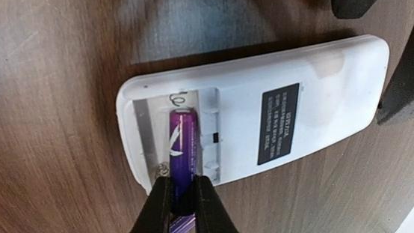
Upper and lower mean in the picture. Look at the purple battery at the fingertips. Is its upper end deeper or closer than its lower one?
closer
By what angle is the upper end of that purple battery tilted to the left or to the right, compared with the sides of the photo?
1° right
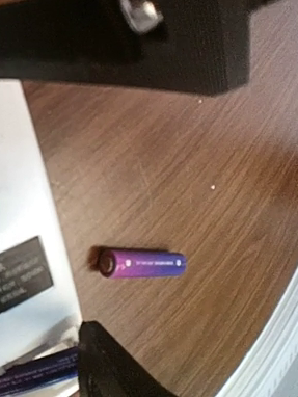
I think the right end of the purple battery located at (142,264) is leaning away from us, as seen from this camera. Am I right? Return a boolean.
true
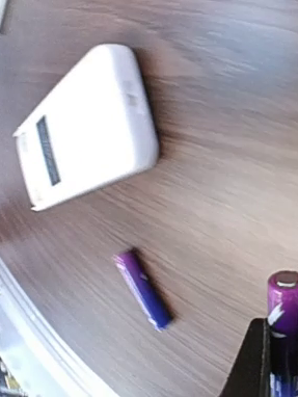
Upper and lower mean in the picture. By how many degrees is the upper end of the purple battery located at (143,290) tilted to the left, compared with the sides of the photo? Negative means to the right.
32
